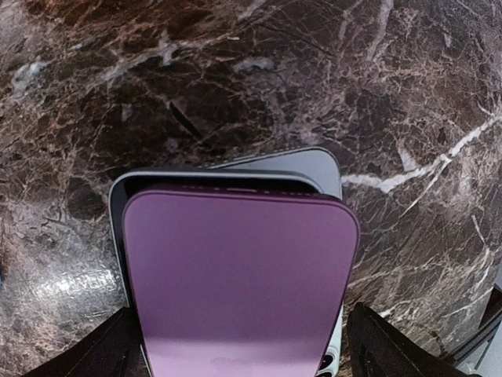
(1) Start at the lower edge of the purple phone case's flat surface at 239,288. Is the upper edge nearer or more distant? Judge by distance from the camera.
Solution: Nearer
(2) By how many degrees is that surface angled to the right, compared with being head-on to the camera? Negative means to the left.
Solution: 6
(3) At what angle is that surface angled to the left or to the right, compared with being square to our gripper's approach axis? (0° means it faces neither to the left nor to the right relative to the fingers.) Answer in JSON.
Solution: {"direction": "right", "degrees": 6}
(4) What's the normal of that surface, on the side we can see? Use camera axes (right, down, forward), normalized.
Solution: (0.13, 0.26, -0.96)
